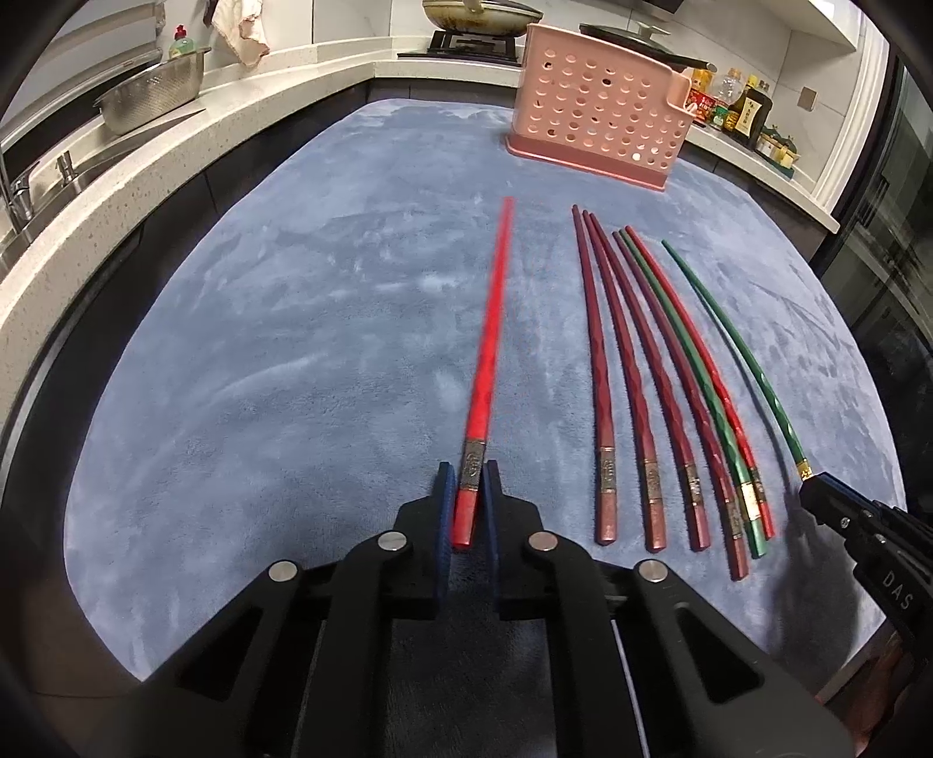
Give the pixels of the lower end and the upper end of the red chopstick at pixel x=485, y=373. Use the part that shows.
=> x=458, y=549 and x=508, y=197
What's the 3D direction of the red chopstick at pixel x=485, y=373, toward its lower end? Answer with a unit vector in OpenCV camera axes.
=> x=-0.14, y=0.81, z=-0.57
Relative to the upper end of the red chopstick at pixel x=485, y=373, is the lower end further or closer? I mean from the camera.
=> closer
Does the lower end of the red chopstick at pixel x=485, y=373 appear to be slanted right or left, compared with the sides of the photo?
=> left
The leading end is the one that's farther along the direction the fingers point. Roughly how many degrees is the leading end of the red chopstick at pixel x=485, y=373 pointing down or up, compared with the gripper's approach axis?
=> up by 39°
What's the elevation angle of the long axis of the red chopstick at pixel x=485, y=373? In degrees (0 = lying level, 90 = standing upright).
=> 1°
